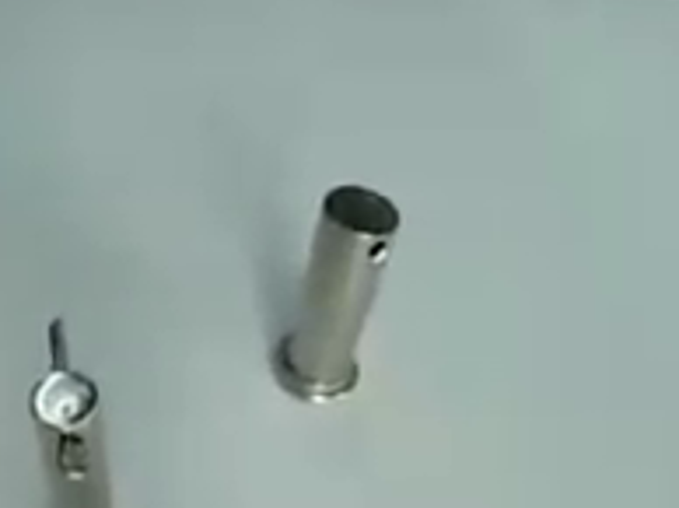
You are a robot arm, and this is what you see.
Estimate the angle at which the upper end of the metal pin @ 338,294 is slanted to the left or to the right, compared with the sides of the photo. 15 deg to the right.
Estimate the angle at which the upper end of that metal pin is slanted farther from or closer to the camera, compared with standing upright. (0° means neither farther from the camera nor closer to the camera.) 2 deg farther from the camera.
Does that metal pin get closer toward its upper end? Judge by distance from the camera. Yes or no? Yes.
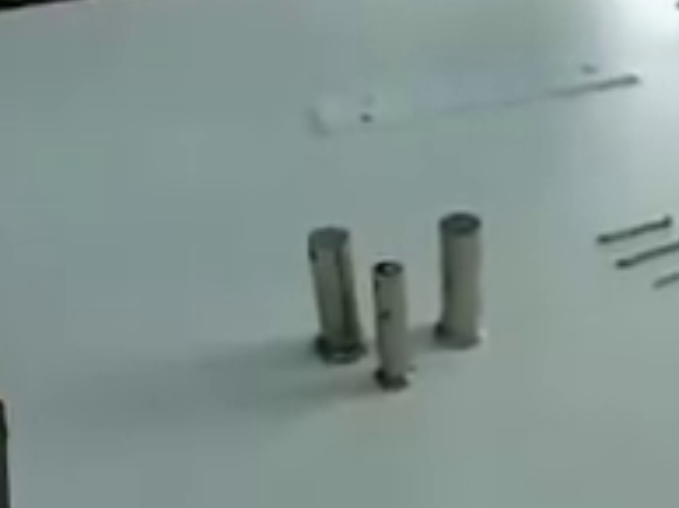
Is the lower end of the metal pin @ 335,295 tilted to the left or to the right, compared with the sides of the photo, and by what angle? 6 deg to the right.
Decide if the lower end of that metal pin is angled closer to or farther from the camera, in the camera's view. Farther from the camera.
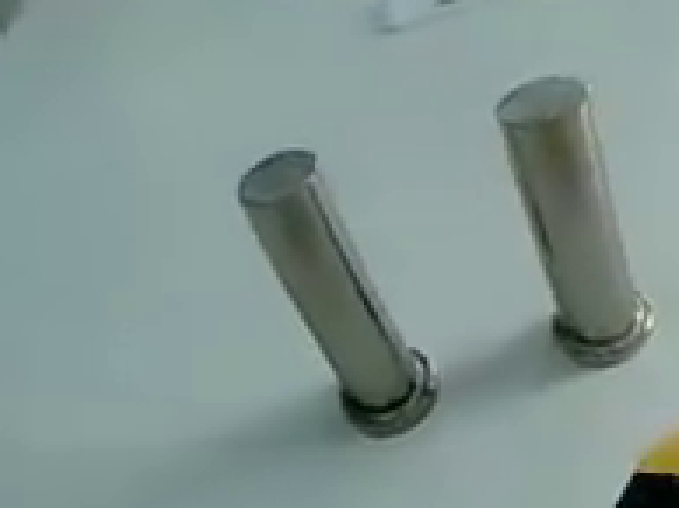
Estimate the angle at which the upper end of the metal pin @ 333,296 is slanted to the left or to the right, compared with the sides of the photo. 28 deg to the left.
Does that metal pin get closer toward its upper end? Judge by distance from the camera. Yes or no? Yes.
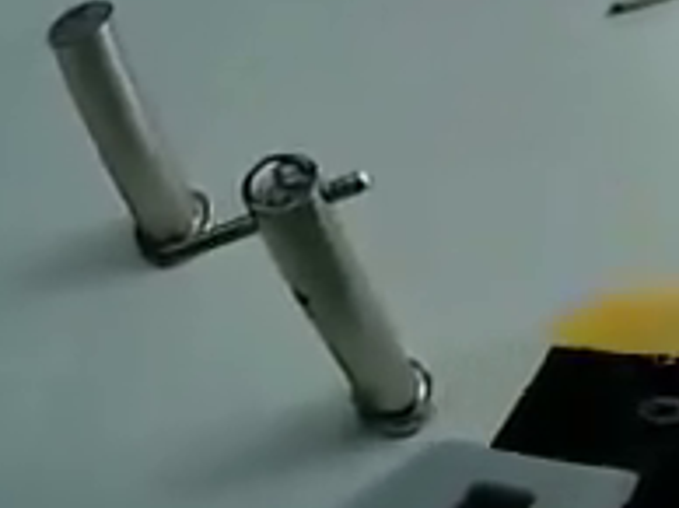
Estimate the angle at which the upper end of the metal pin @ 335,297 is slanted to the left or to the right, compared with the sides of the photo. 28 deg to the left.
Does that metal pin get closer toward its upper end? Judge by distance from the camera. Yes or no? Yes.
